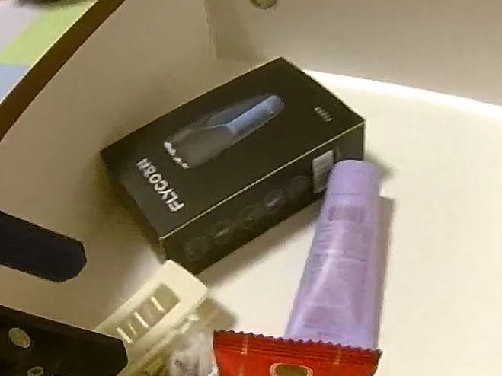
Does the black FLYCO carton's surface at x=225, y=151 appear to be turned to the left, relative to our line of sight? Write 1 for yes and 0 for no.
1
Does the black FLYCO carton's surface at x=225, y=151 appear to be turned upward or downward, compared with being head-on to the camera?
Upward
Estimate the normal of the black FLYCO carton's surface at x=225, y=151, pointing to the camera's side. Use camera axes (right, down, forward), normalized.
x=-0.13, y=-0.64, z=-0.76
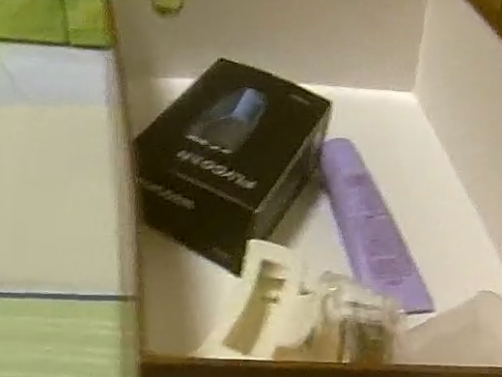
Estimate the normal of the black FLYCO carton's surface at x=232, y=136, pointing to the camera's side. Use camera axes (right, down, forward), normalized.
x=0.16, y=-0.76, z=-0.63
